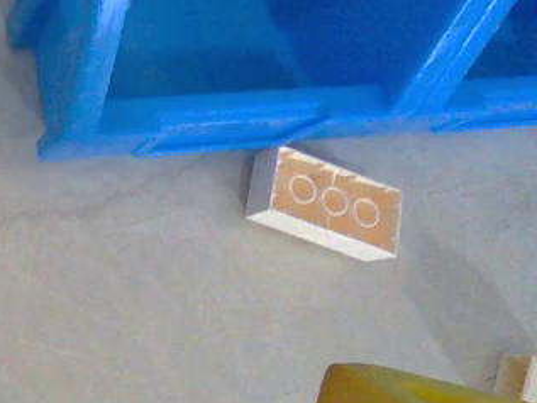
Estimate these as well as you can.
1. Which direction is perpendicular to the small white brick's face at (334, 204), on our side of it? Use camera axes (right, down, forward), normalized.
[0.53, -0.22, -0.82]
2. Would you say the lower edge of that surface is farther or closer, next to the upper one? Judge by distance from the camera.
Closer
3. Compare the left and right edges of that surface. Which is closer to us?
The left edge
